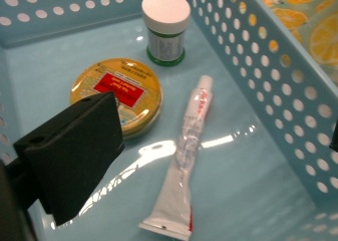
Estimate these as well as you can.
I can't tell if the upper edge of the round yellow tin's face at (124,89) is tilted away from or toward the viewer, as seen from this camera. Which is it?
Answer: Away from the viewer
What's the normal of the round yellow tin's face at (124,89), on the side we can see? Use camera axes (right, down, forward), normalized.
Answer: x=-0.05, y=-0.41, z=-0.91
